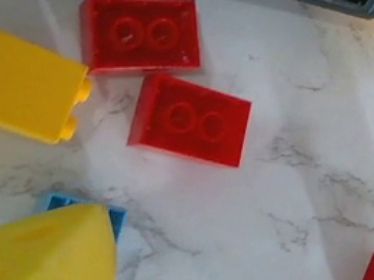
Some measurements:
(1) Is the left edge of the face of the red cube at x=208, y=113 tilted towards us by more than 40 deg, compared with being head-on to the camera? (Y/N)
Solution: N
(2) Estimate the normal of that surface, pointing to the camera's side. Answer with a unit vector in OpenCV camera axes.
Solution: [0.35, -0.04, -0.94]
